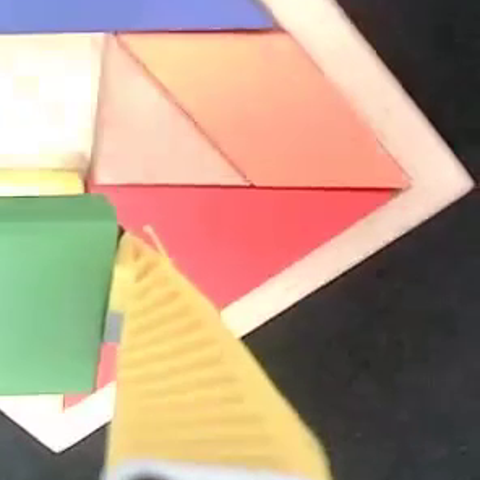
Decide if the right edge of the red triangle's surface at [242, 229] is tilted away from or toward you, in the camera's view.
away from me
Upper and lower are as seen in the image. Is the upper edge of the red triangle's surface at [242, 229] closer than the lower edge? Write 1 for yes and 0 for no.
1
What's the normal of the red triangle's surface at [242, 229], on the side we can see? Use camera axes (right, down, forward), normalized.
(0.29, 0.57, -0.77)
